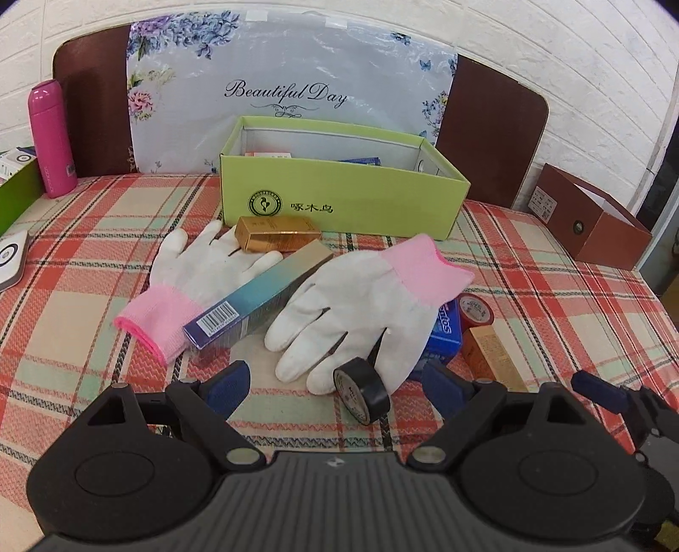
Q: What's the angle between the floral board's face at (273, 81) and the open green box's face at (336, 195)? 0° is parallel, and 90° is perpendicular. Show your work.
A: Normal (right, down, forward): x=0.12, y=0.66, z=-0.74
Other normal: x=0.13, y=0.71, z=-0.70
Result: 3°
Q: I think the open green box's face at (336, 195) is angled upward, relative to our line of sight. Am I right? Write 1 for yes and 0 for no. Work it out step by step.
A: Normal (right, down, forward): x=0.13, y=0.71, z=-0.70
Result: 0
